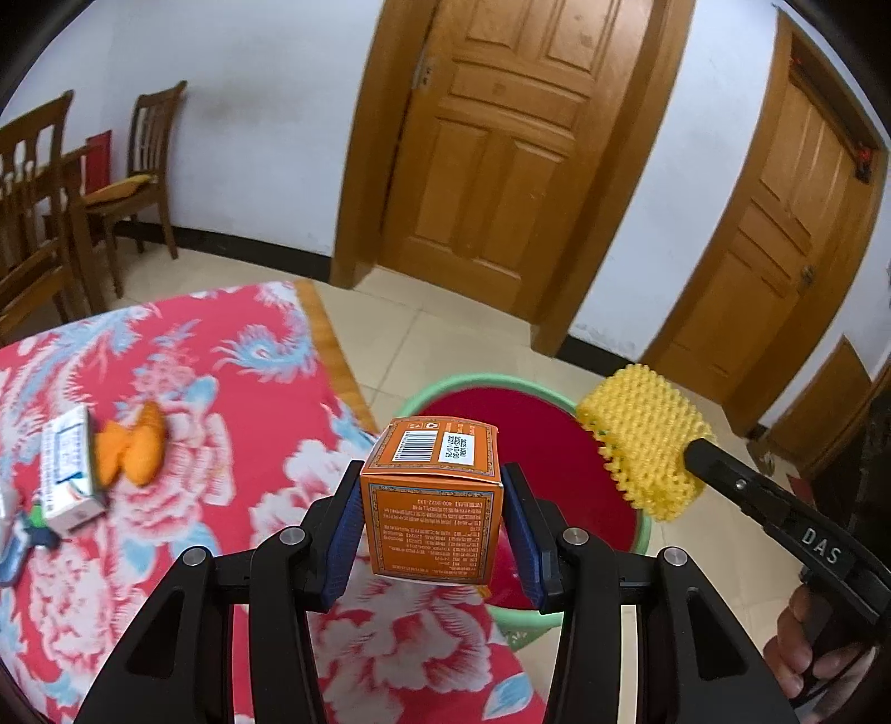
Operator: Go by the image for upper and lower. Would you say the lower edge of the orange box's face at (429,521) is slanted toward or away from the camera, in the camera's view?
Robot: Away
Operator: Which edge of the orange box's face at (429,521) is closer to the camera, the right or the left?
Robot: Right
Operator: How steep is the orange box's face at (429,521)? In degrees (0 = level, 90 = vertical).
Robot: 62 degrees
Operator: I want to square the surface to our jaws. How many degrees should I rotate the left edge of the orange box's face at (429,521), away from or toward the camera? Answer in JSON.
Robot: {"turn": "toward", "degrees": 7}
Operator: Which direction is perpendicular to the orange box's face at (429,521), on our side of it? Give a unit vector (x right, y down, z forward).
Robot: (-0.09, 0.18, -0.98)
